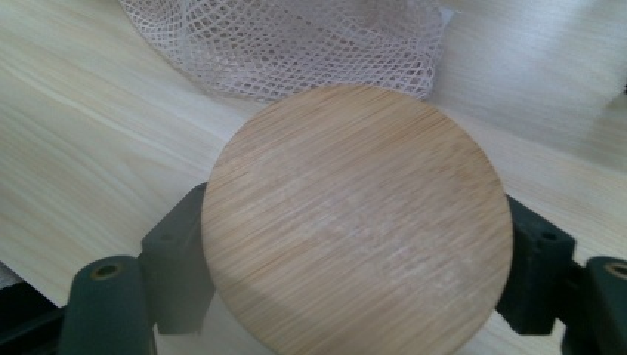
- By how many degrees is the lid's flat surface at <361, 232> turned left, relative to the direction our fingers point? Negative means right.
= 1
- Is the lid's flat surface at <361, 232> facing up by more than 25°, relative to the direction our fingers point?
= yes
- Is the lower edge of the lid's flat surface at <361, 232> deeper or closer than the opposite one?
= closer
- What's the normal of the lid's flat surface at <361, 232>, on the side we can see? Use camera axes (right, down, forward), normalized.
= [0.00, -0.34, -0.94]
